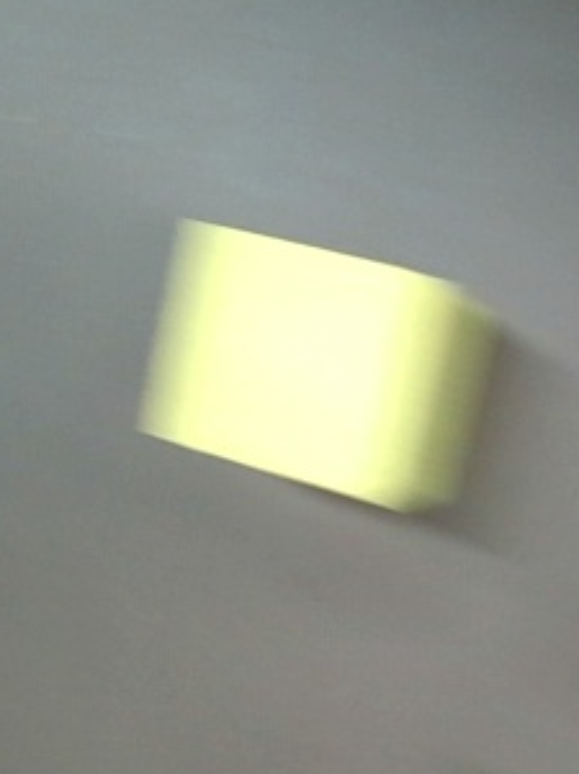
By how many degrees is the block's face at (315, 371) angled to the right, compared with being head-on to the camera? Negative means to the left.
-21
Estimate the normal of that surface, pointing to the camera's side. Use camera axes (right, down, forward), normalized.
x=-0.38, y=-0.05, z=-0.92
